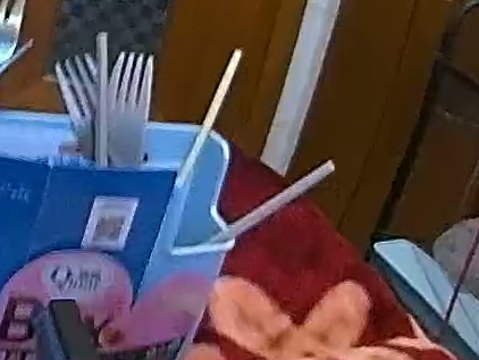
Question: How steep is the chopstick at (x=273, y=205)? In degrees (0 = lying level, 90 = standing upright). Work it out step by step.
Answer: Ends: left (x=211, y=245); right (x=334, y=164)
Axis, right to left (right, down, forward): (-0.80, 0.53, 0.27)
Up: (0.31, -0.87, -0.37)
Result: 55 degrees.

